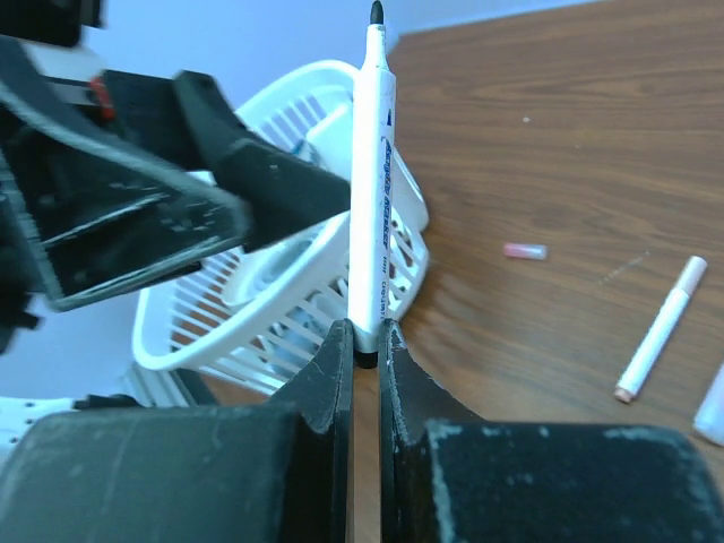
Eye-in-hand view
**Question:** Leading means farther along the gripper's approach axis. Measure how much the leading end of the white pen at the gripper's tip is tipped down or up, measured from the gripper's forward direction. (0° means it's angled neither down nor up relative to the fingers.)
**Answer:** 49° up.

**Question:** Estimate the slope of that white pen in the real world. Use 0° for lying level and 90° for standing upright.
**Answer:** 36°.

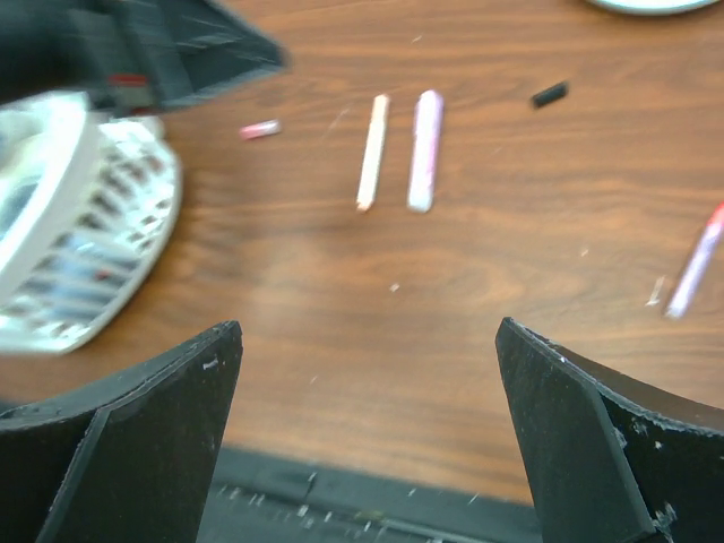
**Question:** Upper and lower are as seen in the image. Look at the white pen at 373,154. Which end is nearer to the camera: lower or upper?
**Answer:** Lower.

